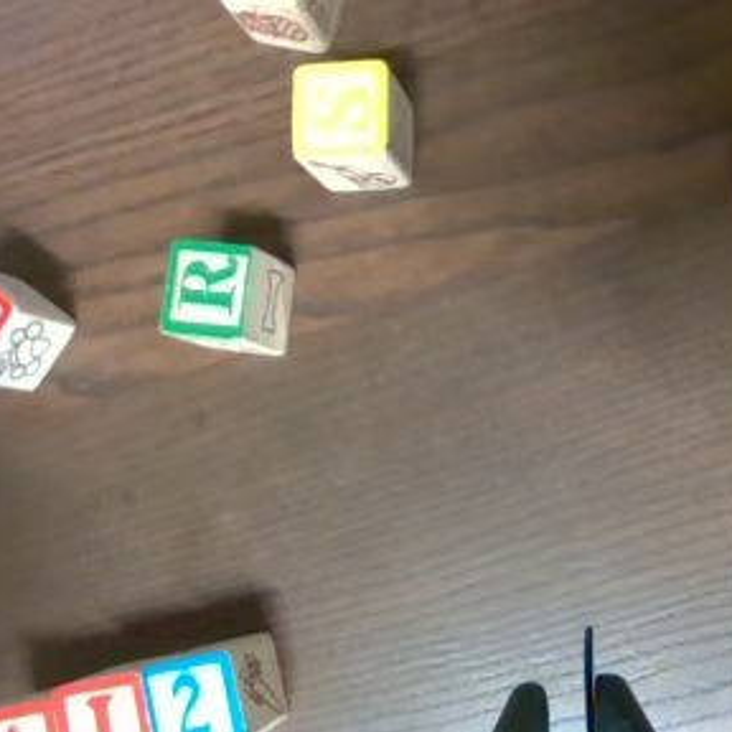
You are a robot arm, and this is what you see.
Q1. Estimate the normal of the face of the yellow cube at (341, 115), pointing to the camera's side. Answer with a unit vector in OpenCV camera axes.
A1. [-0.34, -0.11, -0.94]

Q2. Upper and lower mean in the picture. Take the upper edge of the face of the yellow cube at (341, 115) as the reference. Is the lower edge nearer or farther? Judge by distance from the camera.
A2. Nearer

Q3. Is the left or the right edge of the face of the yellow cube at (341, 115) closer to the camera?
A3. Right

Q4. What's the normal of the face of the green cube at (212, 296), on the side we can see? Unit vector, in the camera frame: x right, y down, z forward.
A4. [-0.32, -0.12, -0.94]

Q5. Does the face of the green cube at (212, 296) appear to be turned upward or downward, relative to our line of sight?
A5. Up

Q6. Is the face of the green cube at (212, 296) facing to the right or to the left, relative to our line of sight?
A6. Left

